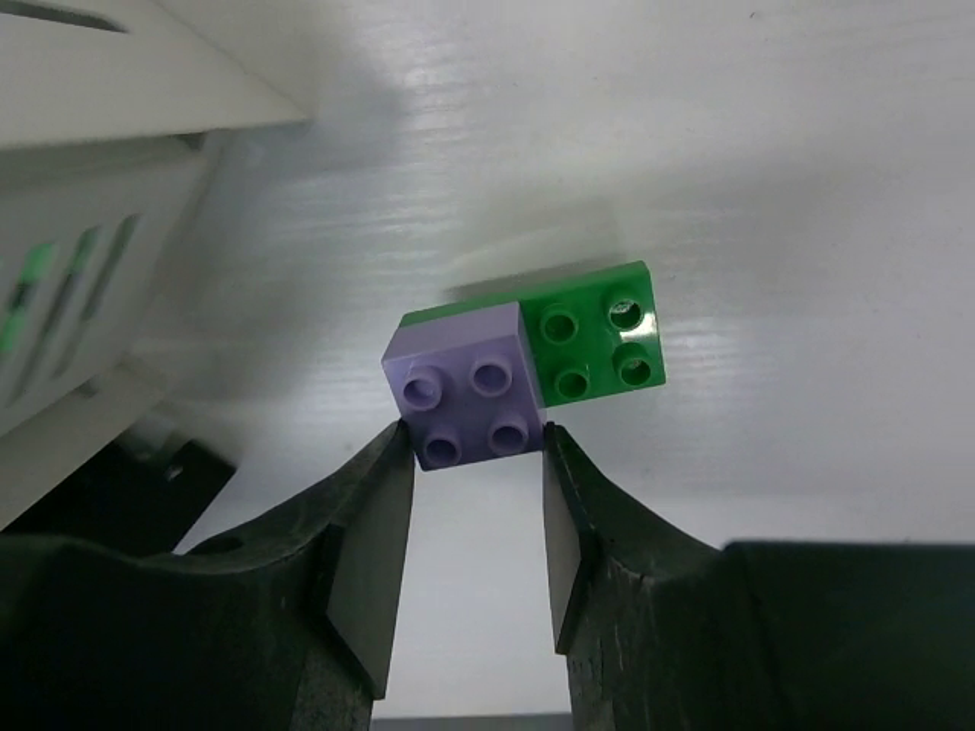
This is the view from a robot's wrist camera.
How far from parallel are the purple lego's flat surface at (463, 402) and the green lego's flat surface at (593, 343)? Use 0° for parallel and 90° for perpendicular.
5°

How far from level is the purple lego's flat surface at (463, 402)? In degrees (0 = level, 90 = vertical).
2°

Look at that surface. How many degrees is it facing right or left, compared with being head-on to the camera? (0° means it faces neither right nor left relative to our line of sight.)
7° left

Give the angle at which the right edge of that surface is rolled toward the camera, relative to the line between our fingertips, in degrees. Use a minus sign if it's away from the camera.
2

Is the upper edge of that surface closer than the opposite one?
yes

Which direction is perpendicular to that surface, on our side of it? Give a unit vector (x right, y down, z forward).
[-0.07, 0.40, -0.92]

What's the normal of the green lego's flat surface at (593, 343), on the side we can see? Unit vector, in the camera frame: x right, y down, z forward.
[-0.04, 0.32, -0.95]

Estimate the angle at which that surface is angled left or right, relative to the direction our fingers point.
1° left

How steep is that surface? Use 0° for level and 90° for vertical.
7°

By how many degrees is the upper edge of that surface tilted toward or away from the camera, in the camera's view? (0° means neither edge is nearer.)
16° toward the camera

